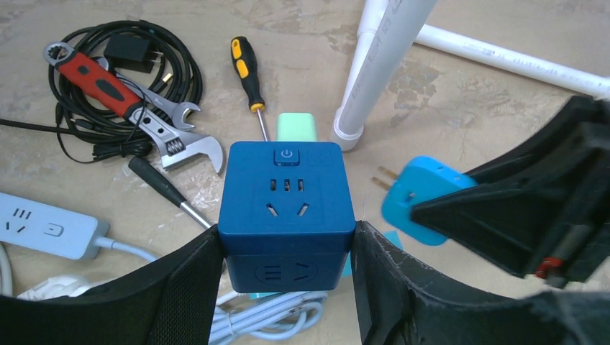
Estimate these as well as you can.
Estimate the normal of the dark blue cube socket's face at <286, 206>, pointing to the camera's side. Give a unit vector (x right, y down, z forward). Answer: x=0.06, y=-0.66, z=-0.75
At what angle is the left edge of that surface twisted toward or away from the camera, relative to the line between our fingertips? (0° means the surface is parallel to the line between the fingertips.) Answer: Toward by 3 deg
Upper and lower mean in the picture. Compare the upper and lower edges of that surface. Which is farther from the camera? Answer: Upper
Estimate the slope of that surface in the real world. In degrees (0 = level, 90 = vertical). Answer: 24 deg
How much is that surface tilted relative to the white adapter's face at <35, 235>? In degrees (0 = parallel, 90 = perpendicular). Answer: 23 deg
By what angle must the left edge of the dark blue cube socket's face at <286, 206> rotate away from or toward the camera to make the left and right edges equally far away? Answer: Turn it away from the camera by 1 deg
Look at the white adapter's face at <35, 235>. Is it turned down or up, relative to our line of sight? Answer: Up
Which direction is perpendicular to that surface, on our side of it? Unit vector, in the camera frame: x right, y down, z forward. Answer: x=0.08, y=-0.31, z=-0.95
